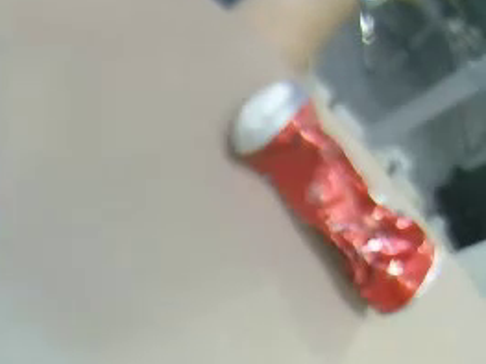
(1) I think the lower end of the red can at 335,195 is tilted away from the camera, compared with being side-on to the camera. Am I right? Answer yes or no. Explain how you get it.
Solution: Ends: lower 416,297; upper 247,101
Axis, upper to lower (right, down, forward): x=0.70, y=0.69, z=0.20
Result: Yes.
